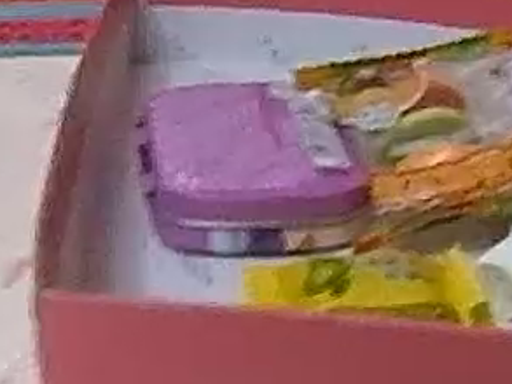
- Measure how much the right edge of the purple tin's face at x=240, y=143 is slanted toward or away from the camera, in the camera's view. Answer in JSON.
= {"direction": "away", "degrees": 2}
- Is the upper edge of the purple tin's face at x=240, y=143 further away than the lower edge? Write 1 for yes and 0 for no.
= 1
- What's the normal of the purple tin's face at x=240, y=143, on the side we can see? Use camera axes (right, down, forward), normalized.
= [0.03, -0.84, -0.54]
